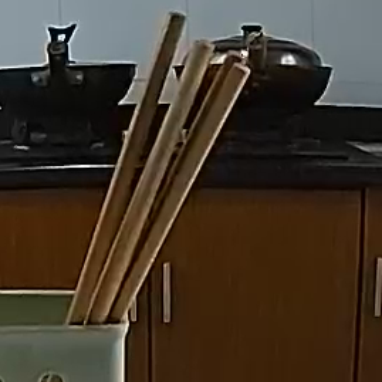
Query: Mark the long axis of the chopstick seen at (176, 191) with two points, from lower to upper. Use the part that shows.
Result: (114, 323) and (239, 61)
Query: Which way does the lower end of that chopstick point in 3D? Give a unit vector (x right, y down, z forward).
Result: x=-0.40, y=0.83, z=0.38
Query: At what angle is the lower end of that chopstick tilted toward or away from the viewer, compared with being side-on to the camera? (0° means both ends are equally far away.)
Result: away by 24°
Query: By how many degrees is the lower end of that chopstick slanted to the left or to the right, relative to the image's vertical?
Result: left by 25°
